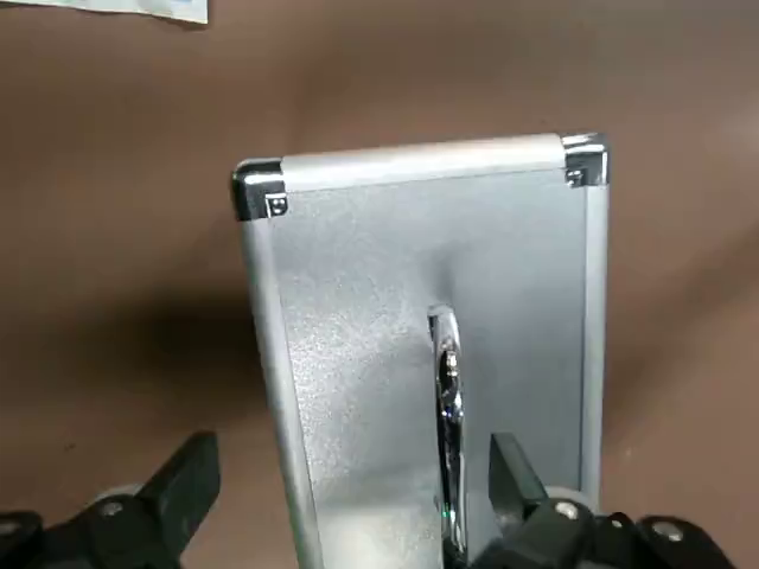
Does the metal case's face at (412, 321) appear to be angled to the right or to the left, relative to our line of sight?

right

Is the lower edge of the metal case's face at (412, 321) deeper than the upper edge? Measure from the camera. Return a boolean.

true

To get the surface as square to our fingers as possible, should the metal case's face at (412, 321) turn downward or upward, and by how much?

turn it 9° up

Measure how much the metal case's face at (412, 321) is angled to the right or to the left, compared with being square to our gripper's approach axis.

6° right

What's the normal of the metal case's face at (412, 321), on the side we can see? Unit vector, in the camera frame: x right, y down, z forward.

[0.08, 0.26, -0.96]

